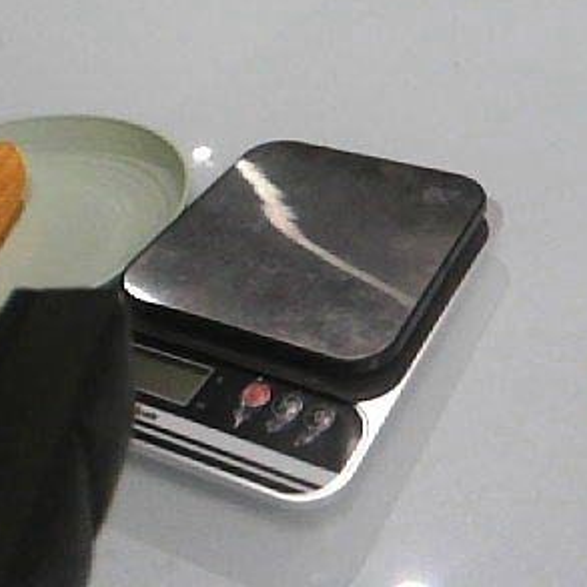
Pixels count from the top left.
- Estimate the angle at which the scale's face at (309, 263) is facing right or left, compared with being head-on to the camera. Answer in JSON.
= {"direction": "left", "degrees": 9}
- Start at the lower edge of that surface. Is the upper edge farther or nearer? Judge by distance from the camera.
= Farther.
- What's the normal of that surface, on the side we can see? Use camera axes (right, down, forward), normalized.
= x=-0.10, y=-0.77, z=-0.63
